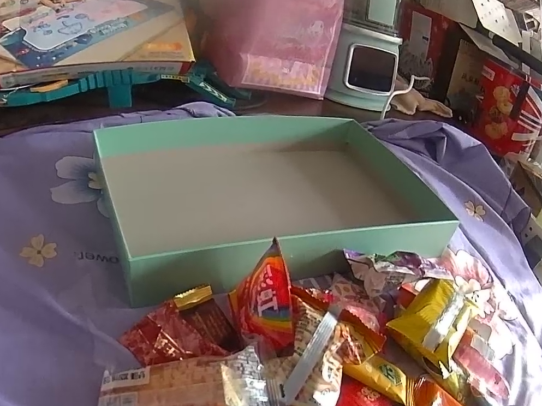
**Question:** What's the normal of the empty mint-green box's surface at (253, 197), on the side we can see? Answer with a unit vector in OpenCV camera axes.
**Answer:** (0.20, -0.80, -0.57)

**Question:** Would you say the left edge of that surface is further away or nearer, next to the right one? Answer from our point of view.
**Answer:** Nearer

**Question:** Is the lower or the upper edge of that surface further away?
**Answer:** Upper

